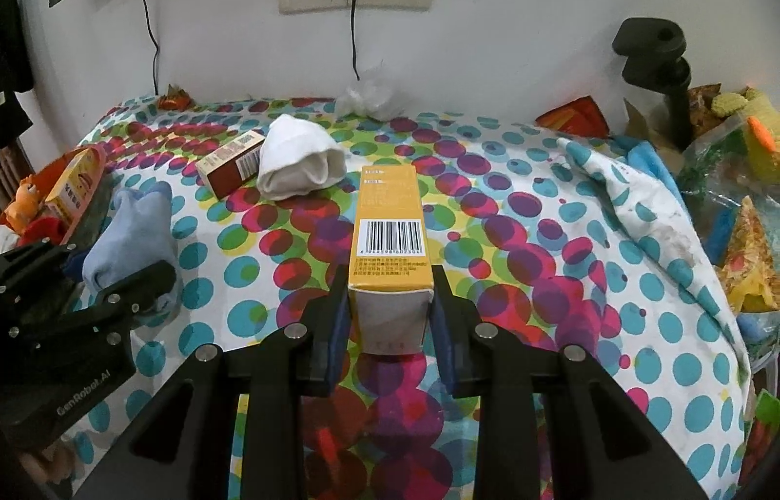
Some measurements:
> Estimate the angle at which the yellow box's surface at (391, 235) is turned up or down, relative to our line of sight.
up by 47 deg
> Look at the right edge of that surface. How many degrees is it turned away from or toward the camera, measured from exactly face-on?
toward the camera by 1 deg
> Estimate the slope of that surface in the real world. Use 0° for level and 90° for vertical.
7 deg
